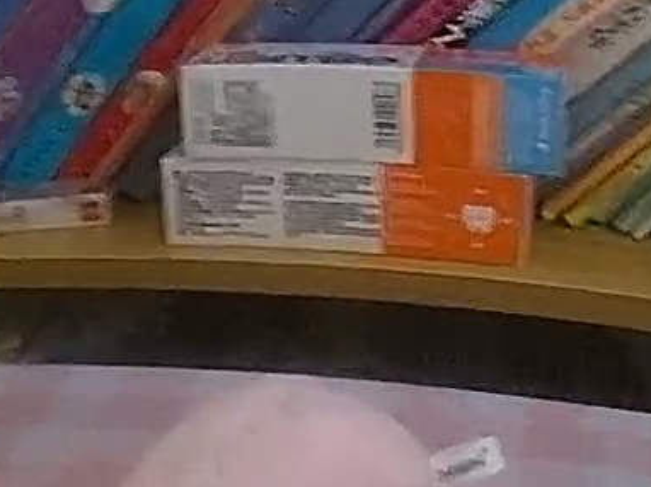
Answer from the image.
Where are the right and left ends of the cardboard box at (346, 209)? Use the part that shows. (531, 224) and (159, 204)
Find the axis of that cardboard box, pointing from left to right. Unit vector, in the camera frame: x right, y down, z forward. [0.98, 0.05, -0.20]
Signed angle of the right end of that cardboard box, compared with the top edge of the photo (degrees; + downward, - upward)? 3
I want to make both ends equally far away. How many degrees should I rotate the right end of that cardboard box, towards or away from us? Turn it 11° away from us
